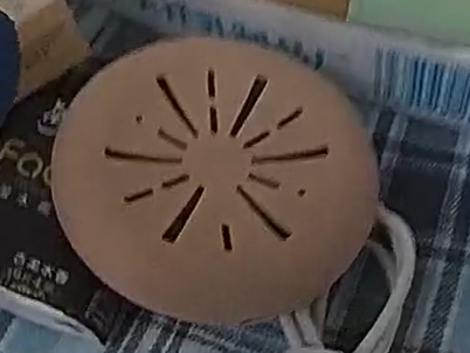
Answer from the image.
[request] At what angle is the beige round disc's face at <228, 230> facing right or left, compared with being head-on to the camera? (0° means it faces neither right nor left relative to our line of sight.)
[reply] Right by 3°
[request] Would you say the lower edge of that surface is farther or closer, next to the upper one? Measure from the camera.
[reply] Closer
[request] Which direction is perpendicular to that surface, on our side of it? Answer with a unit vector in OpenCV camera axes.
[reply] (0.06, -0.46, -0.88)
